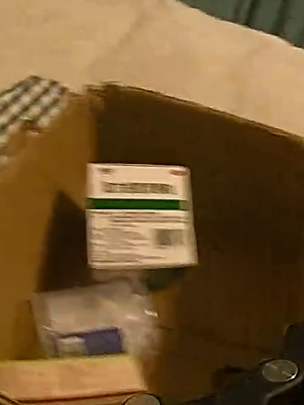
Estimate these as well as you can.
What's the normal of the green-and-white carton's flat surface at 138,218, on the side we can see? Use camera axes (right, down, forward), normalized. (0.16, -0.32, -0.93)
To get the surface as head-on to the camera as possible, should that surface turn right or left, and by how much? Turn it 8 deg left.
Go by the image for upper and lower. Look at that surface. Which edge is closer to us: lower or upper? Lower.
